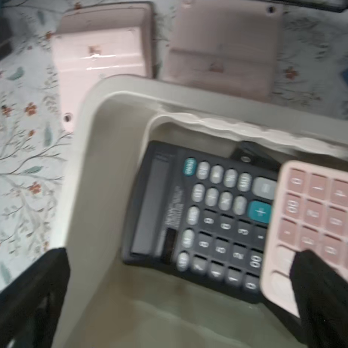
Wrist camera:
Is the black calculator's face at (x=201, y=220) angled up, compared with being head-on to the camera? no
